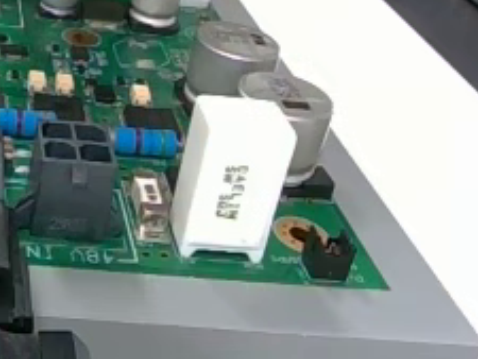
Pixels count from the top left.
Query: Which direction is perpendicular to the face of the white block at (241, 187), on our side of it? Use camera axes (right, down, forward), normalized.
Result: x=0.23, y=0.51, z=-0.83
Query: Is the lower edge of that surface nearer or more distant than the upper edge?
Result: More distant
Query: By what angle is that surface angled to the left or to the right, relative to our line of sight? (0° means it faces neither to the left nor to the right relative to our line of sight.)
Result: 16 deg right
